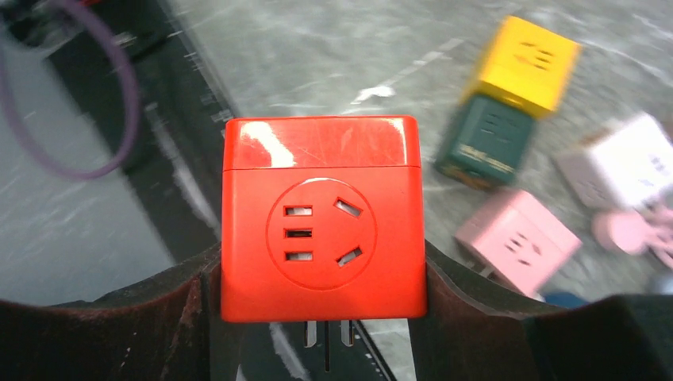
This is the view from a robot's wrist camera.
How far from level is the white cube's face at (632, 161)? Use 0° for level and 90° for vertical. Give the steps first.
Normal (right, down, forward): [-0.07, 0.00, -1.00]
Up: [-0.05, 0.01, -1.00]
Result: 1 deg
